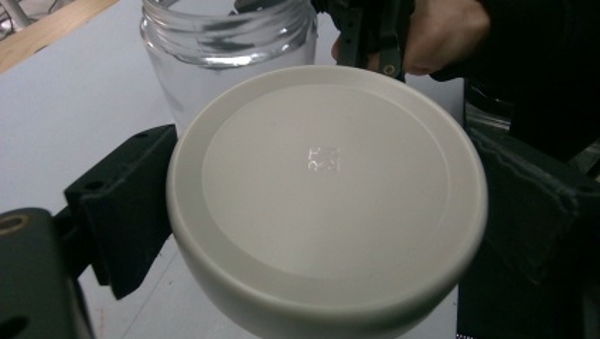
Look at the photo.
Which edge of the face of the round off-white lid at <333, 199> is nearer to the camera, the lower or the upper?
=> the lower edge
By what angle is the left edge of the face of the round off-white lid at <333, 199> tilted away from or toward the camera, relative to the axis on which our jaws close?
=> away from the camera by 1 degree
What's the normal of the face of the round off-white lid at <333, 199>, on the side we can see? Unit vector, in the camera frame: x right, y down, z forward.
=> x=-0.02, y=-0.55, z=-0.83
